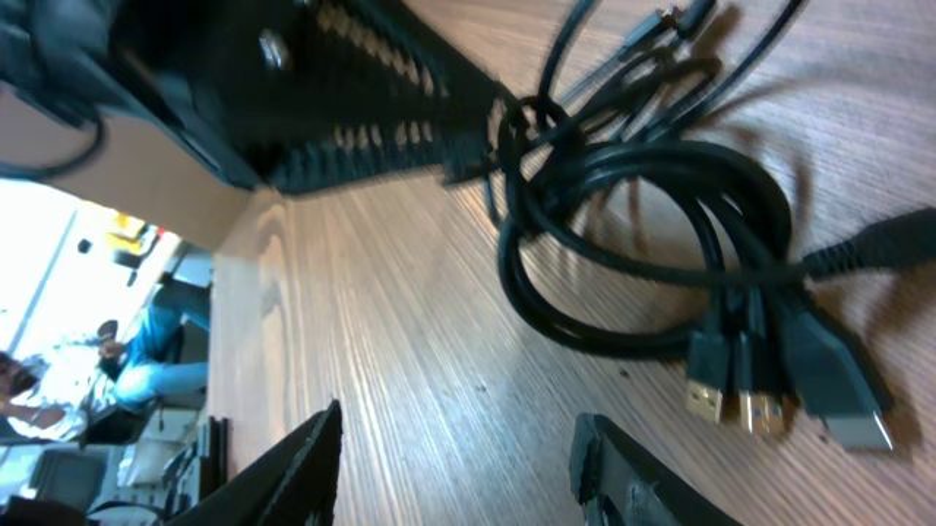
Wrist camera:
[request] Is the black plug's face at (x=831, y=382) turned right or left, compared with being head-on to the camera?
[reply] Left.
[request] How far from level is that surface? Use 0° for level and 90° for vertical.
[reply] 23 degrees.
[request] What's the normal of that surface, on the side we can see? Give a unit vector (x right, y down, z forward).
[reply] [-0.84, 0.02, -0.54]
